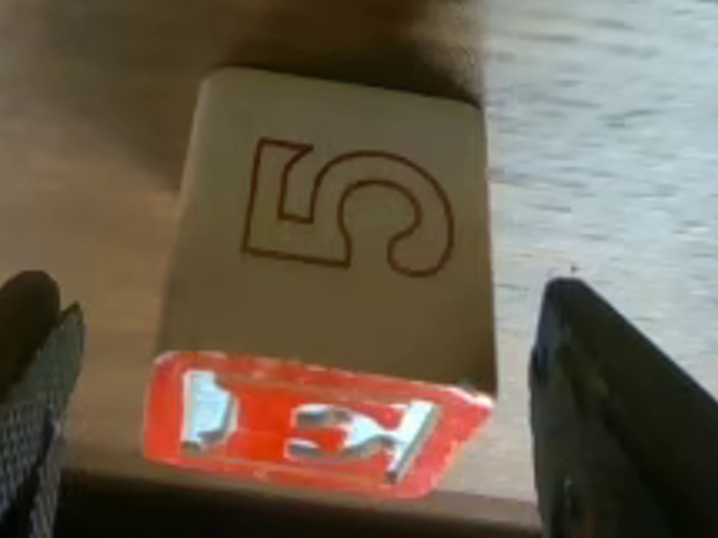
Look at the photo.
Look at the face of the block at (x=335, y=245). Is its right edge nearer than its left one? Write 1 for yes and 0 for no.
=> 0
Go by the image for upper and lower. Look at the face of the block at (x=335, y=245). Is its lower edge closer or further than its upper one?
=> closer
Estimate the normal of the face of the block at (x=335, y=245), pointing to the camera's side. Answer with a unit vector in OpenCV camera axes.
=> [0.18, -0.42, -0.89]
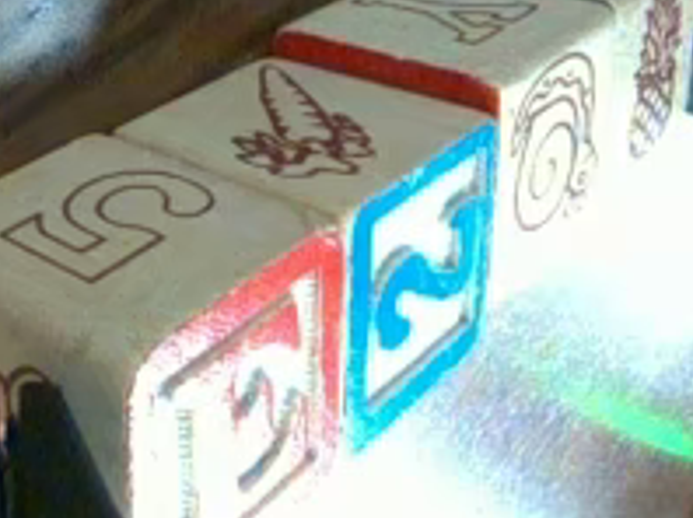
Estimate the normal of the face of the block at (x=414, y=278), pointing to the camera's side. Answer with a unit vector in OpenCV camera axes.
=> [0.82, 0.28, -0.49]
